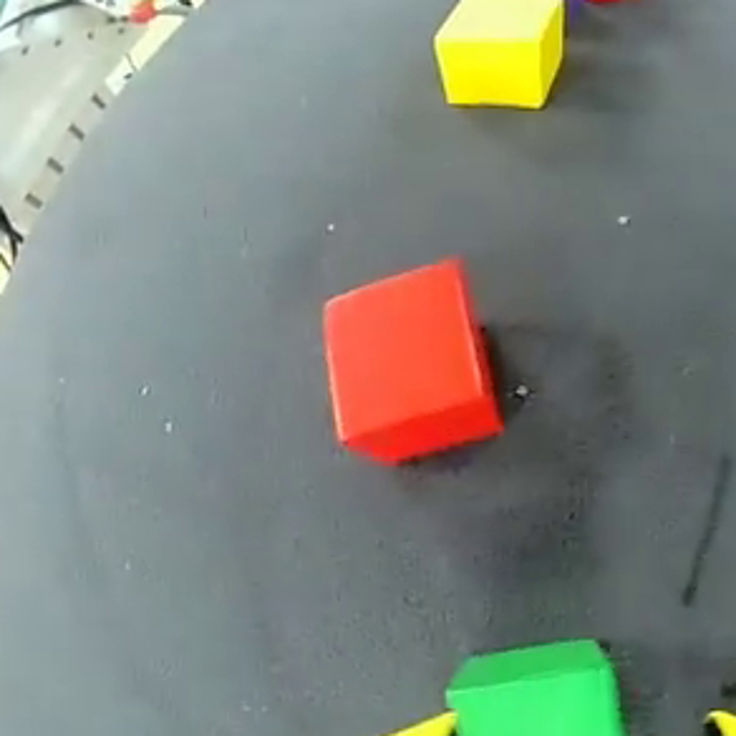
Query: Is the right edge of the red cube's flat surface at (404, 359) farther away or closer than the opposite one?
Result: Closer
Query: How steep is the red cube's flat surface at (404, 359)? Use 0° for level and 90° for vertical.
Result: 1°
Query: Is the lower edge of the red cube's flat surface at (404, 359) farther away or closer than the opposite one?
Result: Closer
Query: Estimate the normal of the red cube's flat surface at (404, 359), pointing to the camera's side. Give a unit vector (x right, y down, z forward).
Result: x=-0.35, y=-0.31, z=-0.88
